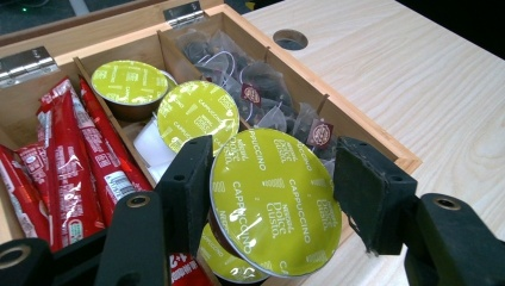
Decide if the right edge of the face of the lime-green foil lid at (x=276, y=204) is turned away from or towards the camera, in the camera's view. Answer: Away from the camera.
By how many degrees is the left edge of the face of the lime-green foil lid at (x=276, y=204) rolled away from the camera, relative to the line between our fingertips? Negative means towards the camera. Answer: -14
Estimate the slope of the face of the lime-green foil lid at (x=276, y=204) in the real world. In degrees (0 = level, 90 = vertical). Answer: 9 degrees.
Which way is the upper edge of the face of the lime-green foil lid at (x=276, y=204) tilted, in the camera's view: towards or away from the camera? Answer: Away from the camera.
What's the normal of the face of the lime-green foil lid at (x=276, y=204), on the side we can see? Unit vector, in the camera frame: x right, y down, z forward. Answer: [0.24, -0.53, -0.81]
